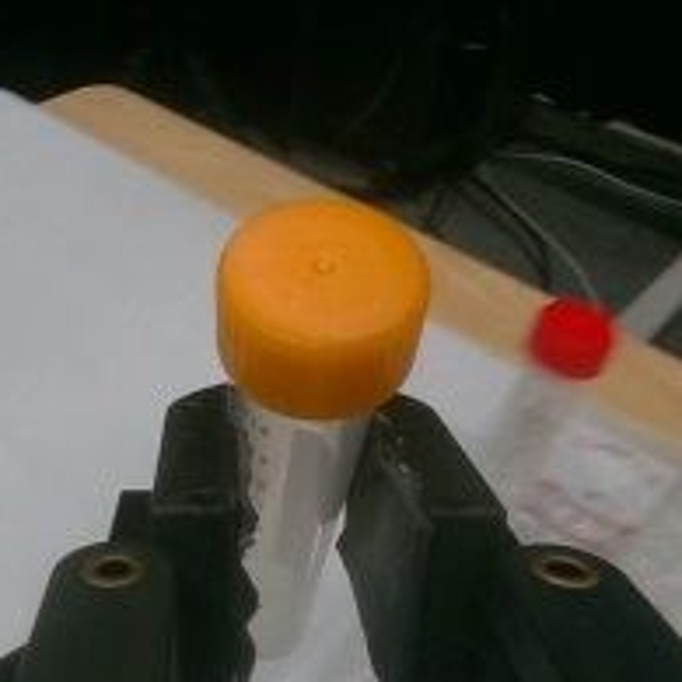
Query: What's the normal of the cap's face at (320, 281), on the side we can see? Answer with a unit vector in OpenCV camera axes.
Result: x=0.09, y=-0.56, z=-0.83
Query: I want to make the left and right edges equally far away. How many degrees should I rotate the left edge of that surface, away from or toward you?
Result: turn it 4° away from me
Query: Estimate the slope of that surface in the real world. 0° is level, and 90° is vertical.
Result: 16°
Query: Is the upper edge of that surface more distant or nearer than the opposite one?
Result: more distant
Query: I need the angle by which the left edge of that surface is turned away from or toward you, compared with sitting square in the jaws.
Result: 3° away from me
